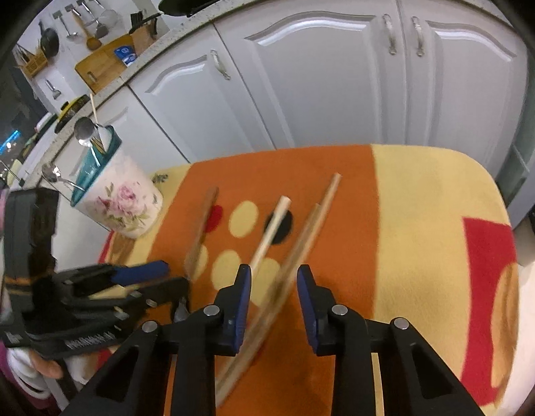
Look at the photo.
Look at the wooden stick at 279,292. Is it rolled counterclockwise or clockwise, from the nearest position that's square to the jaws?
Clockwise
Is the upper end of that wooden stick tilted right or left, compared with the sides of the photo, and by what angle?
Right by 29 deg
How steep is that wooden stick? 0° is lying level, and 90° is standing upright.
0 deg
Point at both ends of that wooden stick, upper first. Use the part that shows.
337,173 and 212,403
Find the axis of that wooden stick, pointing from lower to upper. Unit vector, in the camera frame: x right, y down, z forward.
x=0.48, y=-0.80, z=0.37
